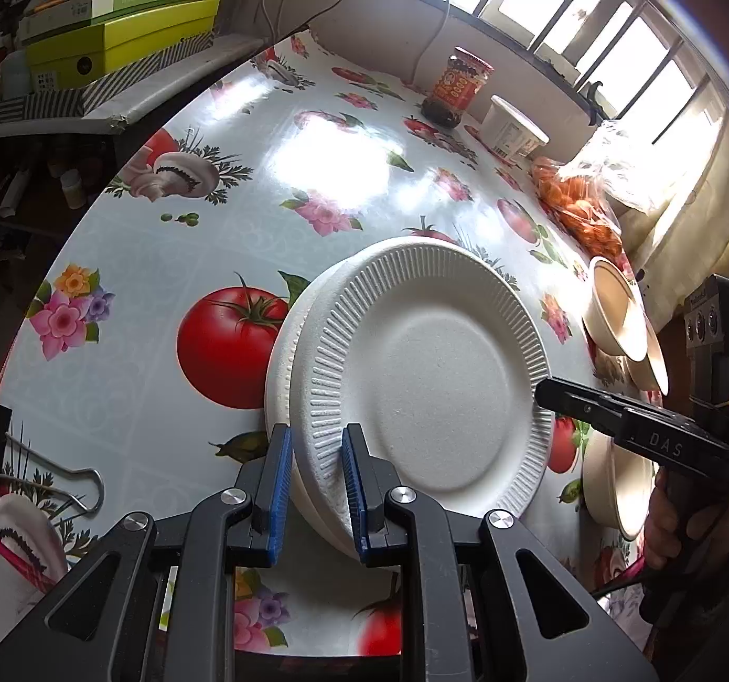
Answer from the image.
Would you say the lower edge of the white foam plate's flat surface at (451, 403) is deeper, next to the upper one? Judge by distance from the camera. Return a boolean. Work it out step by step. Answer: Normal (right, down, forward): (0.43, -0.29, -0.86)
Result: False
